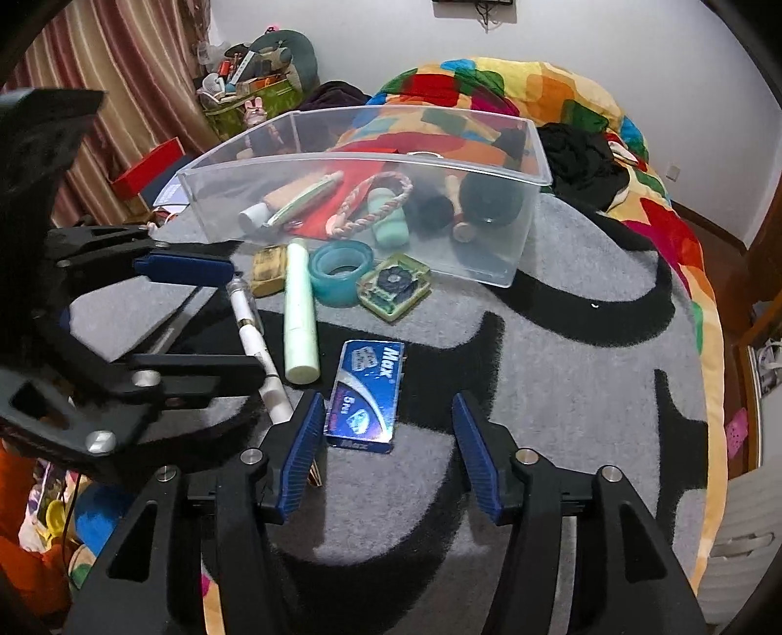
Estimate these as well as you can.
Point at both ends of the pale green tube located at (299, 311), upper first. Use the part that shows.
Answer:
(297, 238) and (304, 384)
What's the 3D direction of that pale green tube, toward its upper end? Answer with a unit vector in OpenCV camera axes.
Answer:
(-0.24, -0.72, 0.65)
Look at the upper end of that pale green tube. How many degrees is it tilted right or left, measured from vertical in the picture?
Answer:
3 deg left
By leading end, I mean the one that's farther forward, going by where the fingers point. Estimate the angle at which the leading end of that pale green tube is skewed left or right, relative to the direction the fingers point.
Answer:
16 deg left
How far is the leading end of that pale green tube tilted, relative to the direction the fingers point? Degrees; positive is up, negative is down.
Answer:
34
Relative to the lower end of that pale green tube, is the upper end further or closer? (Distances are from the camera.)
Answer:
further
